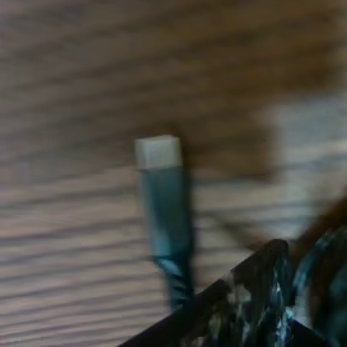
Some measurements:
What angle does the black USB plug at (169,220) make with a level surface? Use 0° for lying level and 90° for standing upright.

5°

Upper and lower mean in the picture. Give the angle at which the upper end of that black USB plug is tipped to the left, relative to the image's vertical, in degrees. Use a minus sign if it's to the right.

9

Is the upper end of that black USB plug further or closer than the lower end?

Closer

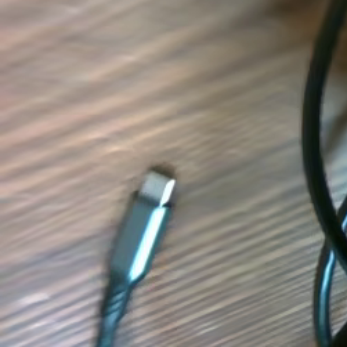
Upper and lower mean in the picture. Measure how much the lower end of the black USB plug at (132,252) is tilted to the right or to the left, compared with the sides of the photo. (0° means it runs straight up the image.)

Left by 19°

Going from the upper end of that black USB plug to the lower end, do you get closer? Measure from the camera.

No

